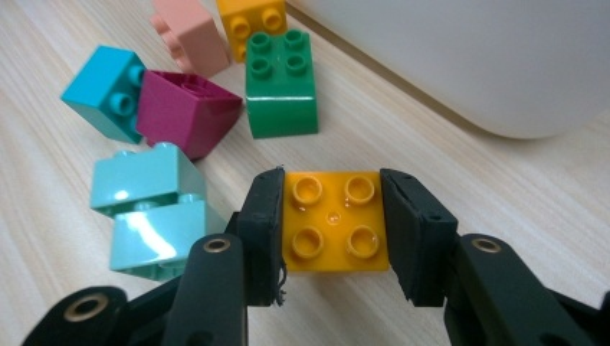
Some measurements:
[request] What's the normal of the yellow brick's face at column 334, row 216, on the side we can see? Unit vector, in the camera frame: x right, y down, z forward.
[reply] (-0.03, -0.35, -0.94)
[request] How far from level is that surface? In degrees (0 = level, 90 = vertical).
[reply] 5°
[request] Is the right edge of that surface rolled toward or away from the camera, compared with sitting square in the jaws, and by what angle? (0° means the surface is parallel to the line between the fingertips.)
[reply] 2° toward
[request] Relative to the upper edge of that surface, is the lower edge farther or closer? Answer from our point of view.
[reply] closer
